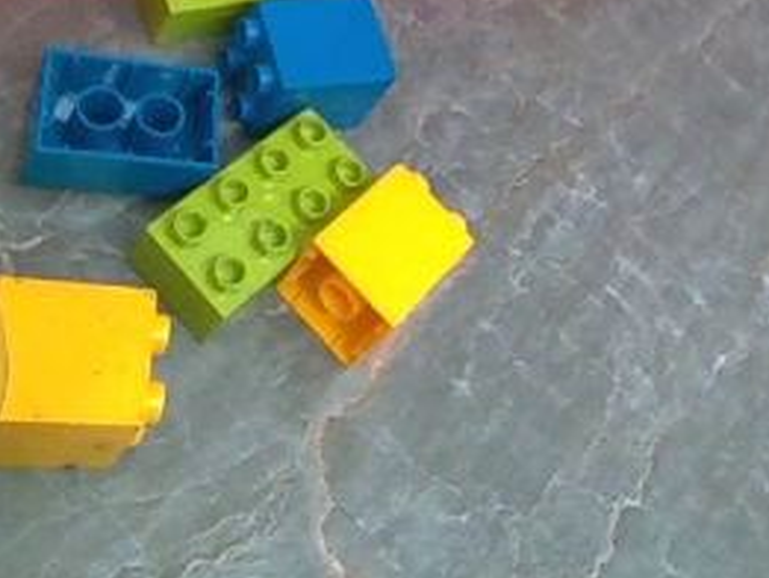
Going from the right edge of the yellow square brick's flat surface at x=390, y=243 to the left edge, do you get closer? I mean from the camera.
Yes

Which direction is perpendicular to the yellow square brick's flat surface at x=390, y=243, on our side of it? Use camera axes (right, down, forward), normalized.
x=0.39, y=-0.33, z=-0.86

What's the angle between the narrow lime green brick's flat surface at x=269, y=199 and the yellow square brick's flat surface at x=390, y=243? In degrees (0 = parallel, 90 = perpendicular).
3°

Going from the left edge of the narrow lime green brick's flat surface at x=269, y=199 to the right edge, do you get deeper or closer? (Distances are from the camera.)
Deeper

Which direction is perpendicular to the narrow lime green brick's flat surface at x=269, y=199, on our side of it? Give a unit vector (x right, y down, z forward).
x=0.44, y=-0.33, z=-0.83

